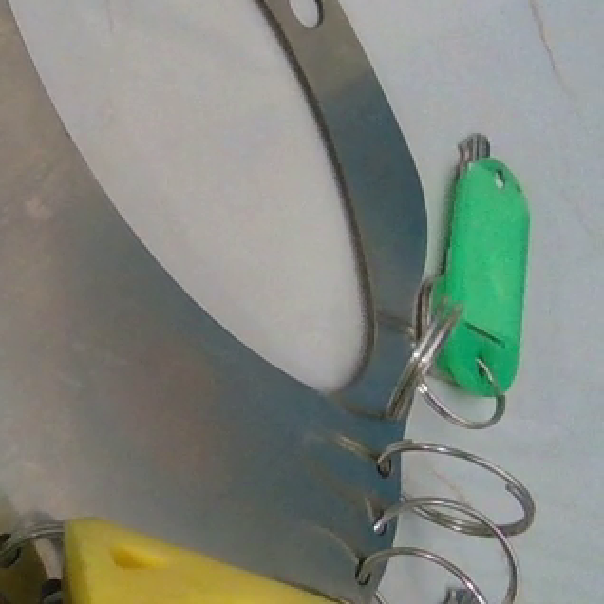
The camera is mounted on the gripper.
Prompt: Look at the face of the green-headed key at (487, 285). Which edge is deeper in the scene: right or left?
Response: The right edge.

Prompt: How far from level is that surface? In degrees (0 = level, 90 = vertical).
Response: 2°.

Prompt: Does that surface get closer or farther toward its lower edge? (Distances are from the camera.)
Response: Closer.

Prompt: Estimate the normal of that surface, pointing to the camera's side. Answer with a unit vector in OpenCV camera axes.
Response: [0.71, -0.10, -0.69]

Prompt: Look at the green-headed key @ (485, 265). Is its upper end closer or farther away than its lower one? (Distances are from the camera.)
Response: Farther away.

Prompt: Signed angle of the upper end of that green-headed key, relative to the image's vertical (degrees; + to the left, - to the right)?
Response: -2

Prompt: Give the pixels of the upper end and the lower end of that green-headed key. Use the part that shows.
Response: (491, 134) and (479, 394)

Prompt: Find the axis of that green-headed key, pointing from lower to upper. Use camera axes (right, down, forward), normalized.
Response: [0.09, -0.97, 0.24]

